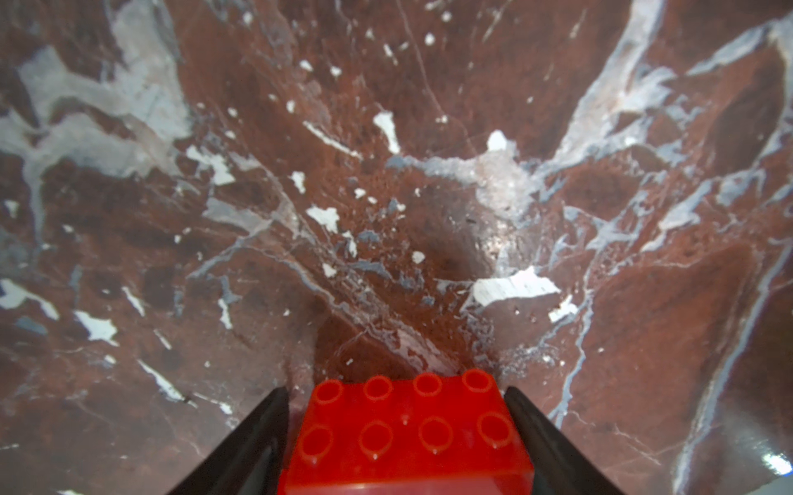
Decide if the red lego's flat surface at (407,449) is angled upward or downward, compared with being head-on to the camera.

Upward.

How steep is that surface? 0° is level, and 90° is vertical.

82 deg.

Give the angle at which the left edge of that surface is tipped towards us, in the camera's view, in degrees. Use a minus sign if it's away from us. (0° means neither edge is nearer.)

-2

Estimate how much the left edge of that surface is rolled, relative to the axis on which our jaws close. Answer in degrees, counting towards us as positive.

-4

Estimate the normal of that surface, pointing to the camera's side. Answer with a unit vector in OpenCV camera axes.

[-0.06, -0.88, -0.46]

